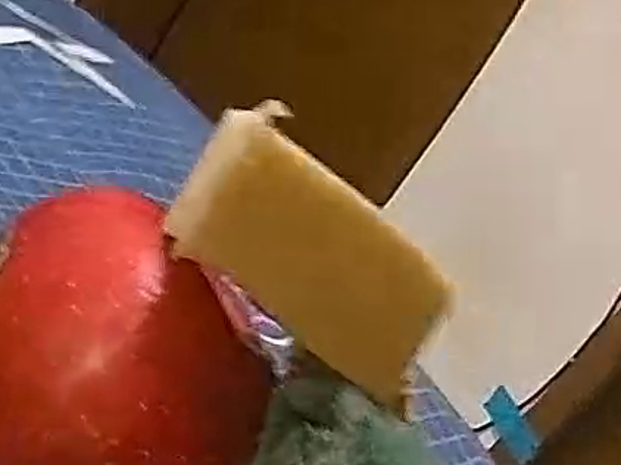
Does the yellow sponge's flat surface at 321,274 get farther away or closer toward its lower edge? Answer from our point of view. farther away
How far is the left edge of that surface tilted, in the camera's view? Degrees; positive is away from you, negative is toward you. -21
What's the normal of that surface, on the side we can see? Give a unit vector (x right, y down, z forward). (0.34, 0.29, -0.89)
